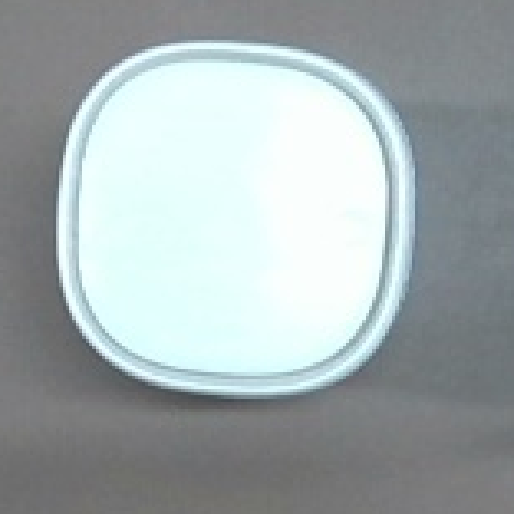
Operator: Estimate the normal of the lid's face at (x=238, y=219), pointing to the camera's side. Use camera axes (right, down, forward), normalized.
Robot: (-0.09, -0.03, -1.00)
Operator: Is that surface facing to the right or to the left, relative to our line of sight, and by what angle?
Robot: 6 degrees to the left
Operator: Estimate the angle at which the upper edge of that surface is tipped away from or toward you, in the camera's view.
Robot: 3 degrees away from me
